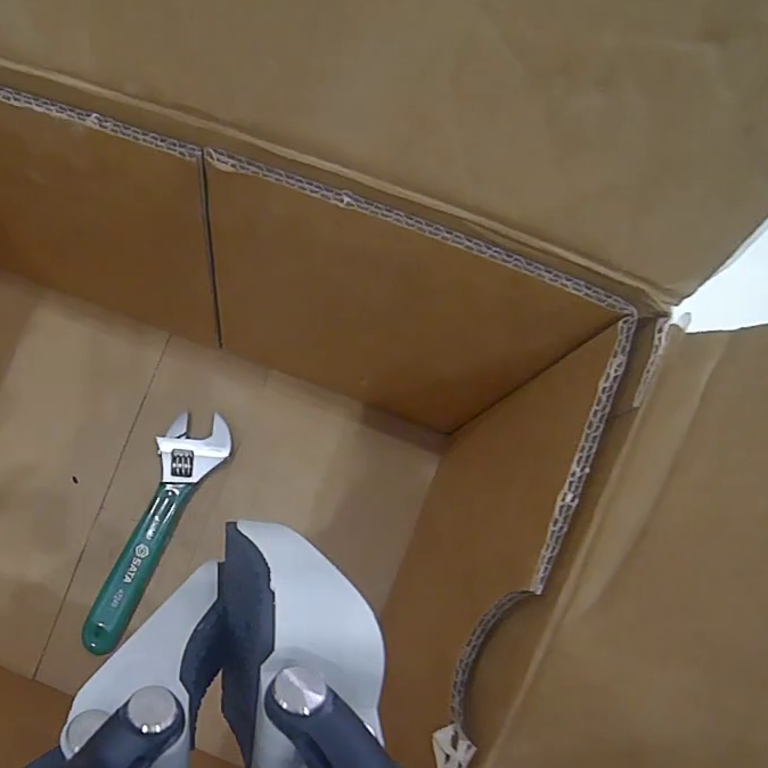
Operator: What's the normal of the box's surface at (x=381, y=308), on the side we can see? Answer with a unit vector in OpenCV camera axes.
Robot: x=-0.30, y=0.87, z=-0.39
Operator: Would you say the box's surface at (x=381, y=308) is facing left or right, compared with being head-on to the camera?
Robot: left
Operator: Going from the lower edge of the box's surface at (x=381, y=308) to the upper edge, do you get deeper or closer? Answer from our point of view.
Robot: closer
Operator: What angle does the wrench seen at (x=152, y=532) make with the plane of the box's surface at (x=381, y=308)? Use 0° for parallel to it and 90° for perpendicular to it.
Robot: 85 degrees
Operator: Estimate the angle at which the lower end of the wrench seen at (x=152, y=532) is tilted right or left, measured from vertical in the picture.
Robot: left by 26 degrees
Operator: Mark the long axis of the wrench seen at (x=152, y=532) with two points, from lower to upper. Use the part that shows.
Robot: (x=94, y=655) and (x=211, y=410)
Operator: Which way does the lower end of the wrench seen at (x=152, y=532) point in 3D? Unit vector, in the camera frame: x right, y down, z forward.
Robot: x=-0.38, y=0.84, z=-0.37
